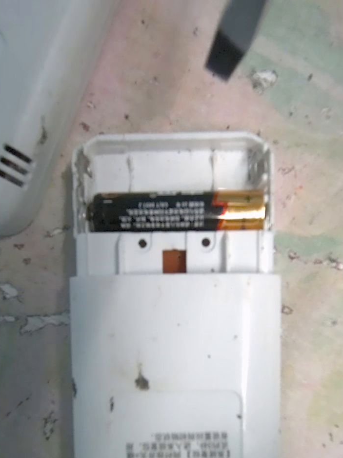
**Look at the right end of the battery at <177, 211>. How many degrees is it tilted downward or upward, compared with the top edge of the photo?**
0 deg

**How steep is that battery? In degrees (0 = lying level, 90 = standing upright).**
2 deg

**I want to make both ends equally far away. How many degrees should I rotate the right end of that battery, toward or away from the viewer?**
0 deg

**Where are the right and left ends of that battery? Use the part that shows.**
<266, 211> and <88, 212>

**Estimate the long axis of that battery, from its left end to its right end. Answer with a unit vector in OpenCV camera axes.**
x=1.00, y=-0.01, z=-0.02

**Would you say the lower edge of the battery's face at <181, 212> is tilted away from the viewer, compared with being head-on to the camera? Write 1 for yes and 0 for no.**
0

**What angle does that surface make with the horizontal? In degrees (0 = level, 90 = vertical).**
4 deg

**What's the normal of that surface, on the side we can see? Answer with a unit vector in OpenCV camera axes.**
x=-0.02, y=-0.19, z=-0.98

